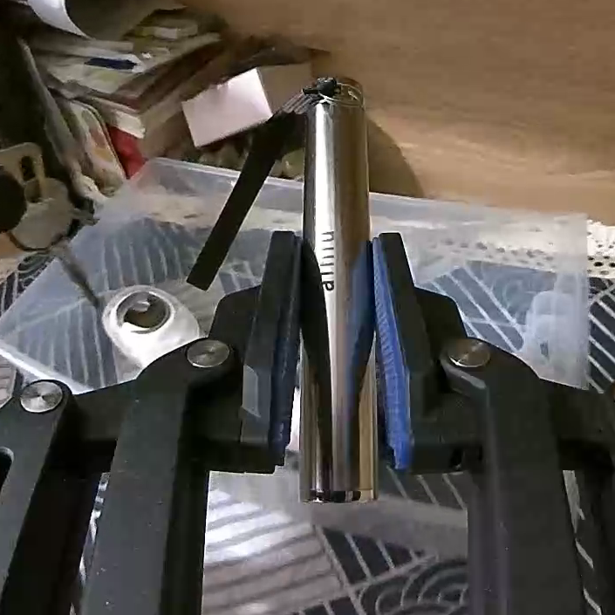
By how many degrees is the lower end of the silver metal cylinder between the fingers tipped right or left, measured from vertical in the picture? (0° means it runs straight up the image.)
0°
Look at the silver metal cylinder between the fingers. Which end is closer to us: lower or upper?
The lower end
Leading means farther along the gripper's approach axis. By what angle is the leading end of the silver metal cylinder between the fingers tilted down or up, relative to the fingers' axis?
35° up
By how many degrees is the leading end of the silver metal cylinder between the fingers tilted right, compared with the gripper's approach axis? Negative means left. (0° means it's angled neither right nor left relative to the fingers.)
0
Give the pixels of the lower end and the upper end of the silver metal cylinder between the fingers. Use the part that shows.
(337,502) and (336,79)
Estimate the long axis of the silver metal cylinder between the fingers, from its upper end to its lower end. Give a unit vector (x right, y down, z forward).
x=-0.03, y=0.94, z=-0.35
